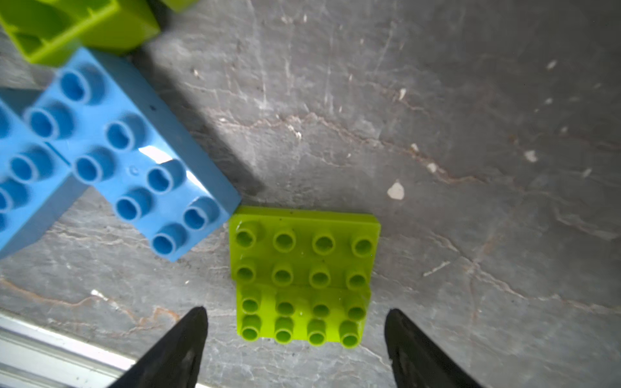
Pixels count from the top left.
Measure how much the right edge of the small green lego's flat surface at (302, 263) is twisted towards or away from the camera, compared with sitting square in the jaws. towards by 2 deg
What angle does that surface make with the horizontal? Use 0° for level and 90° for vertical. 2 deg
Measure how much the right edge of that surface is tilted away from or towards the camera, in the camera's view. 0 deg
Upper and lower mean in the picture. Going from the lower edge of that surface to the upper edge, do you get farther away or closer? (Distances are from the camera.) closer
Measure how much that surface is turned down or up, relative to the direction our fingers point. up by 9 deg
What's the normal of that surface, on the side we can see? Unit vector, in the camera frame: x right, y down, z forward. (0.03, 0.30, -0.95)
